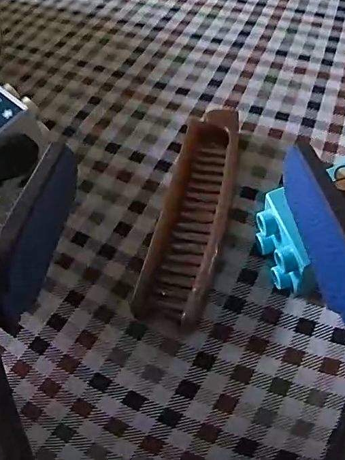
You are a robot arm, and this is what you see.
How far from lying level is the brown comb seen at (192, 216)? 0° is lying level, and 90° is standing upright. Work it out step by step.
Ends: upper (220, 106); lower (161, 324)
Axis, lower to upper (right, down, forward): (0.26, -0.91, 0.33)
Up: (-0.14, -0.40, -0.91)
Result: 2 deg.
